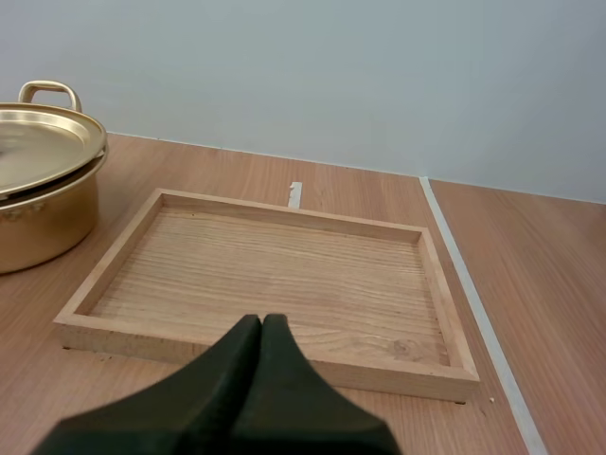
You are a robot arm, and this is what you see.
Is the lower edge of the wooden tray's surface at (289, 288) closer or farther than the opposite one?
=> Closer.
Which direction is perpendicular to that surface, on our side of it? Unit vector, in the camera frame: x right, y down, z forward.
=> x=0.13, y=-0.79, z=-0.60
